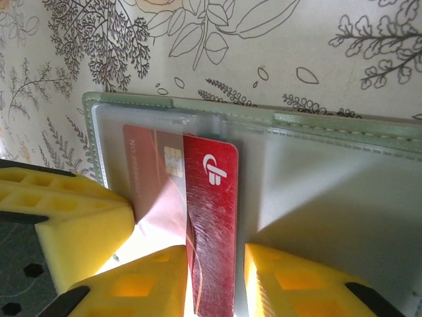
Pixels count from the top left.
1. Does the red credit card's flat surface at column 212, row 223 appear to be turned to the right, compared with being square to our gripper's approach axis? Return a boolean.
false
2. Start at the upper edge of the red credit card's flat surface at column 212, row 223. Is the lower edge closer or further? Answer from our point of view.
further
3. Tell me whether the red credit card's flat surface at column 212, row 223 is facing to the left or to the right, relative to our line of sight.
left
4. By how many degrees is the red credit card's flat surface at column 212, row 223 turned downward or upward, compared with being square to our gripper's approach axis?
3° up
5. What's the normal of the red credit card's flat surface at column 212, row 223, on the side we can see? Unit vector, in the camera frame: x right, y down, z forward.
x=-0.52, y=0.33, z=-0.79
